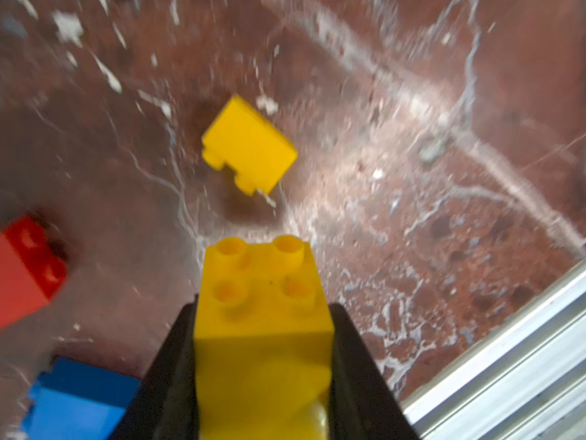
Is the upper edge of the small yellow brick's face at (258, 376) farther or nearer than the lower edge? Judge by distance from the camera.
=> Nearer
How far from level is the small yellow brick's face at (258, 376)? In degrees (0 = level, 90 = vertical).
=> 5 degrees
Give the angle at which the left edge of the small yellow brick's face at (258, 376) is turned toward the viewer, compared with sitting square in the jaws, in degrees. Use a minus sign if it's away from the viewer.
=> 1
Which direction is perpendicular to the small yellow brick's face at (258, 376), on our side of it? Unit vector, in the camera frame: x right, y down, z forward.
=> [0.11, 0.34, -0.94]
